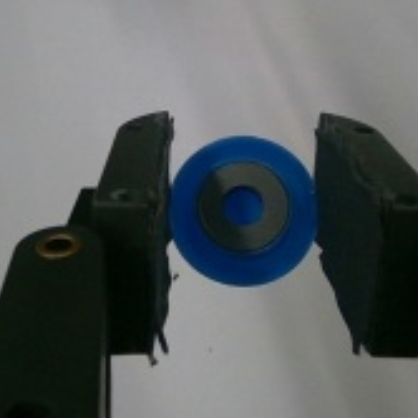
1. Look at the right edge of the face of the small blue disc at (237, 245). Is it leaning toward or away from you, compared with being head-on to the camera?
toward me
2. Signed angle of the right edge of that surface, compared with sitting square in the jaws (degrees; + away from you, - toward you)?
-16
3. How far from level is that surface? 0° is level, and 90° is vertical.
20°
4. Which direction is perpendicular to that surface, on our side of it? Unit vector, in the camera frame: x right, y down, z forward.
x=-0.23, y=-0.05, z=-0.97
